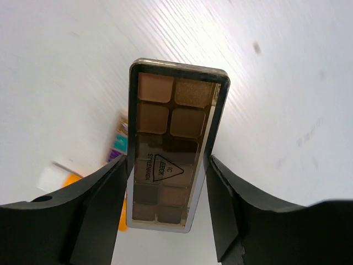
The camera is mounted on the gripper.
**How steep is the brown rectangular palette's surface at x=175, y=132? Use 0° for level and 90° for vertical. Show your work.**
Normal (right, down, forward): [-0.05, 0.49, -0.87]
Up: [-0.04, 0.23, -0.97]
Result: 16 degrees

